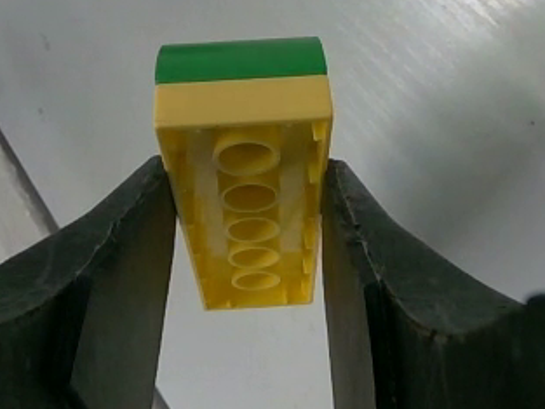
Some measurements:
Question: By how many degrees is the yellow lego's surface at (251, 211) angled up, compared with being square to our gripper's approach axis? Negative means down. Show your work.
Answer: Normal (right, down, forward): [0.08, 0.87, -0.49]
Fingers: [0.01, -0.86, 0.50]
Result: -1

